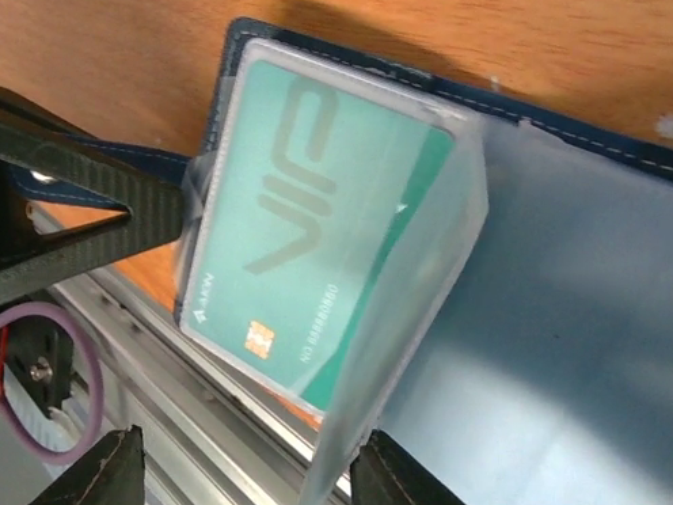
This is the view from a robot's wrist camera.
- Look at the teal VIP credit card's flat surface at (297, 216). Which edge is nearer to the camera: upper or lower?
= The upper edge
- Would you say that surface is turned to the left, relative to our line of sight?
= Yep
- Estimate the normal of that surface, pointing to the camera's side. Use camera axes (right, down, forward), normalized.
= [-0.38, 0.28, -0.88]
